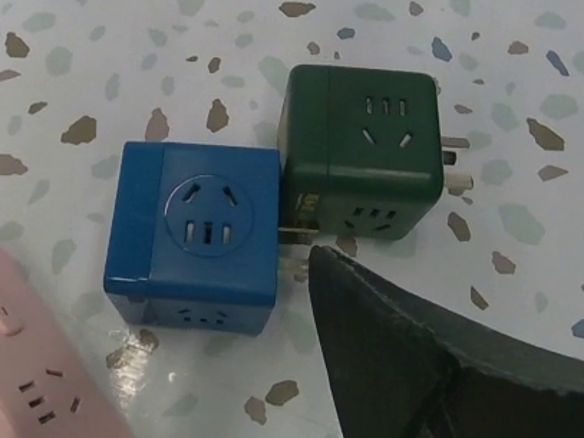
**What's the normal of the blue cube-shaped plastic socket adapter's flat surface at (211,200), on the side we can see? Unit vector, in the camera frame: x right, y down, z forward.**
(0.14, -0.32, -0.94)

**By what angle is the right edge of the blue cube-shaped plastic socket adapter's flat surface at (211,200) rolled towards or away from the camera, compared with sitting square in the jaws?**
towards the camera by 4°

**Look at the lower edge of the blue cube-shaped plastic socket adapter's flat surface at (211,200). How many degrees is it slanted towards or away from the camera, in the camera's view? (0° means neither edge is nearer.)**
towards the camera by 20°

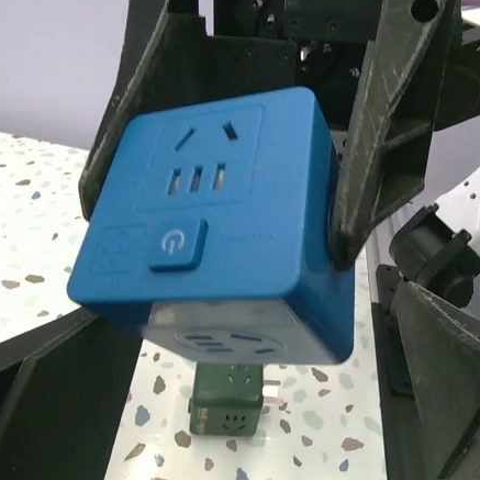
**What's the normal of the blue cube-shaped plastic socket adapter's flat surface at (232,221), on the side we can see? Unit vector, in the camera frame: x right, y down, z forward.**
(-0.39, -0.47, -0.79)

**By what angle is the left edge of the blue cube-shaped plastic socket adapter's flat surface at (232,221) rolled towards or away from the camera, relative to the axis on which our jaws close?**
away from the camera by 18°

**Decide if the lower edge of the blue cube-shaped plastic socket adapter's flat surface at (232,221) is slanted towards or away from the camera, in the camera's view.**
towards the camera

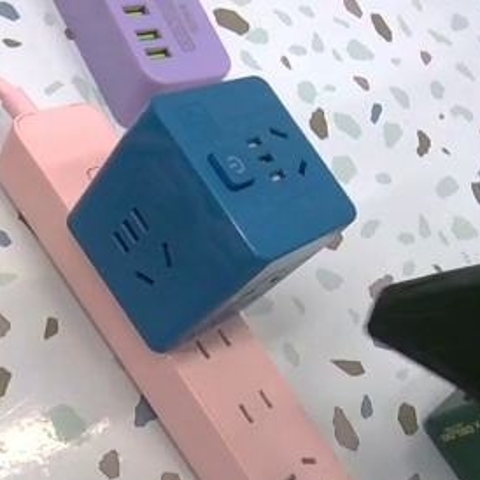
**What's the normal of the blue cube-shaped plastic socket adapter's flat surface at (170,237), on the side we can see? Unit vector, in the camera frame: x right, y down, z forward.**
(-0.52, 0.27, -0.81)

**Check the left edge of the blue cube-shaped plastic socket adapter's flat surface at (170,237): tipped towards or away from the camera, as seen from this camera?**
away from the camera

